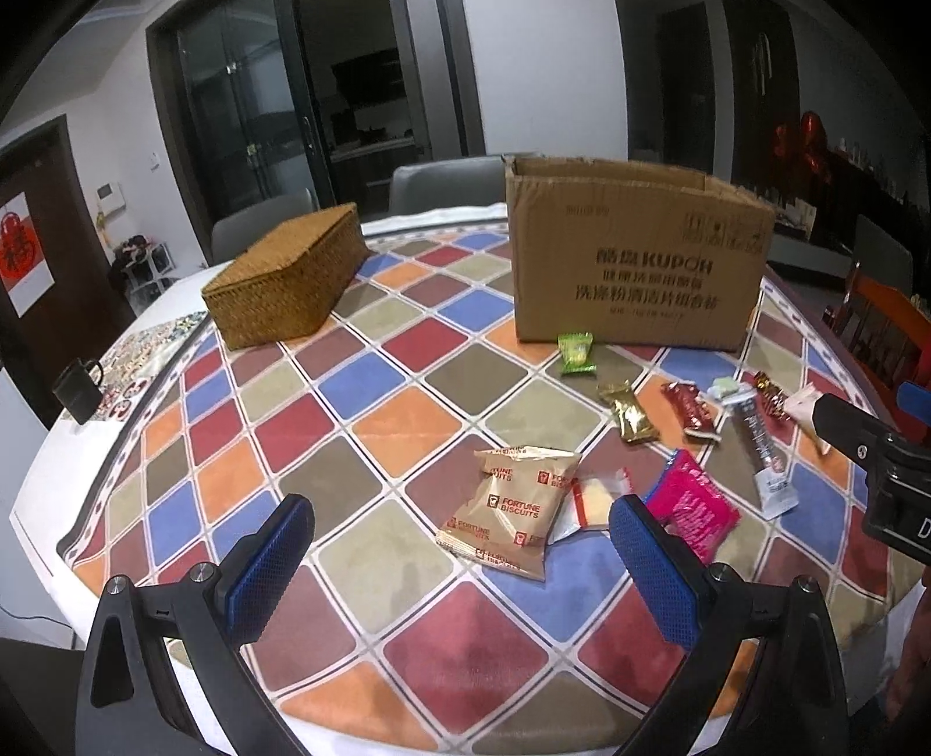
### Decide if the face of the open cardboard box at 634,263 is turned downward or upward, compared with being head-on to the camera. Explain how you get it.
Normal (right, down, forward): [-0.15, 0.68, -0.71]
Result: down

